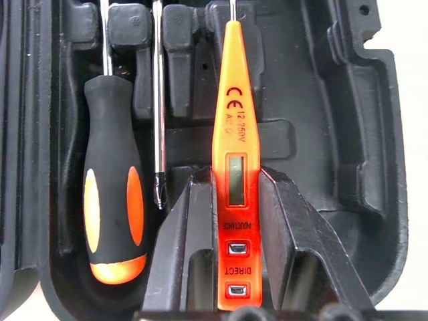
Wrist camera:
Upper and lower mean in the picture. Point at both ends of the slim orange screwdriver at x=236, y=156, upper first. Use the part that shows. x=232, y=0 and x=239, y=310
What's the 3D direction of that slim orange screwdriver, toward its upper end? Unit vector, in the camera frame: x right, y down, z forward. x=-0.02, y=-1.00, z=0.06
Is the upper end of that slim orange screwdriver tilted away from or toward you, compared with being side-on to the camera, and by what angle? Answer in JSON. {"direction": "away", "degrees": 5}
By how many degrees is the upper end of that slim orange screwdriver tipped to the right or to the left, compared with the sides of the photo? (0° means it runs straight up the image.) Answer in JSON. {"direction": "left", "degrees": 1}
